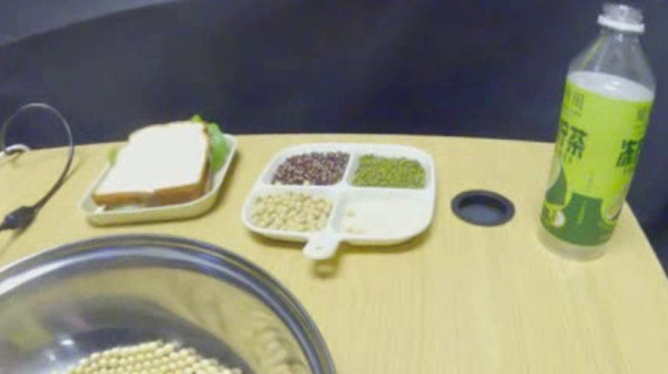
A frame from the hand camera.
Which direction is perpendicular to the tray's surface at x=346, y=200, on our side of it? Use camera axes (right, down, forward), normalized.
x=-0.08, y=-0.84, z=-0.53
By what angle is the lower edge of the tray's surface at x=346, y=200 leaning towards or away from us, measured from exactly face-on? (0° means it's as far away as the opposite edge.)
Towards by 56 degrees
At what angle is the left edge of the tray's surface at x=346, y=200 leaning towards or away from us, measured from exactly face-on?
Away by 7 degrees
